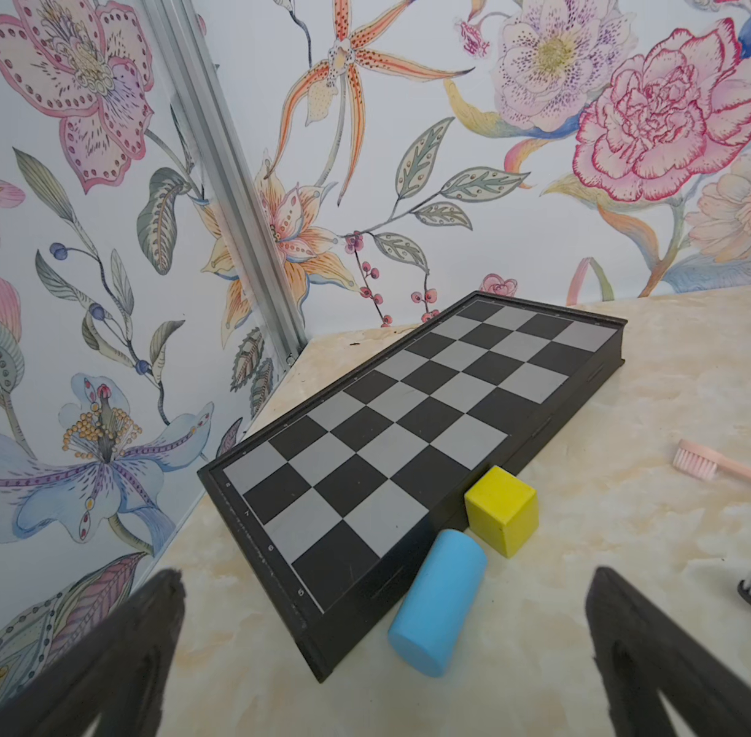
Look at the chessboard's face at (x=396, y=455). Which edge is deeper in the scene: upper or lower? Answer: The upper edge.
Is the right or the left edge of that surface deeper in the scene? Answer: The left edge.
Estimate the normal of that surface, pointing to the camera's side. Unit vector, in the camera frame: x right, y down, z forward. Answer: (-0.24, -0.84, -0.50)
